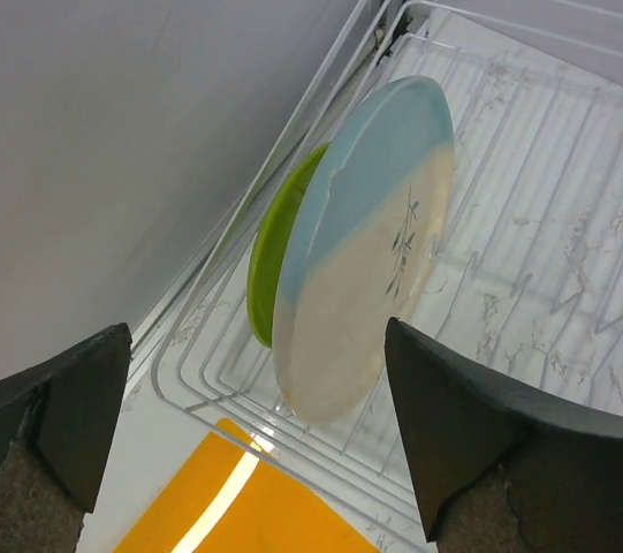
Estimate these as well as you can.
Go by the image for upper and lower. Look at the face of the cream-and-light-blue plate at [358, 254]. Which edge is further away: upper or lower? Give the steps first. Normal (right, down, forward): [0.84, 0.32, -0.44]
Result: the lower edge
